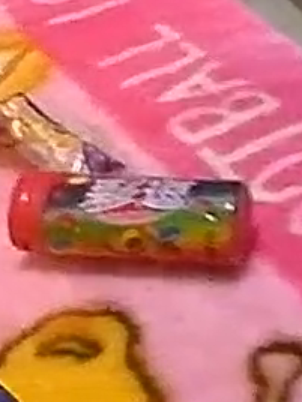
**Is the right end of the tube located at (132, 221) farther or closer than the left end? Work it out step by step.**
Ends: right (256, 228); left (8, 214)
Axis, left to right (right, down, forward): [0.95, 0.05, -0.30]
Result: closer

